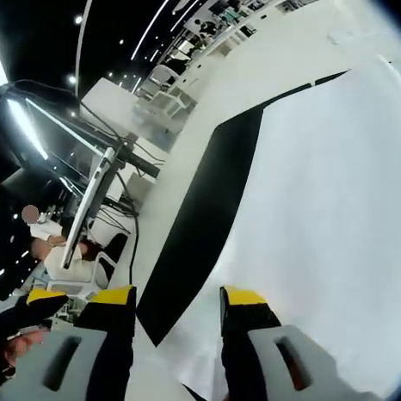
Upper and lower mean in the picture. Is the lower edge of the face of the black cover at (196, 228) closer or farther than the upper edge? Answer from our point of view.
Closer
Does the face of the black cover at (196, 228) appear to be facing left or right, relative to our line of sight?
Left
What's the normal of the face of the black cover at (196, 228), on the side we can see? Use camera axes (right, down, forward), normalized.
[-0.73, -0.48, -0.48]
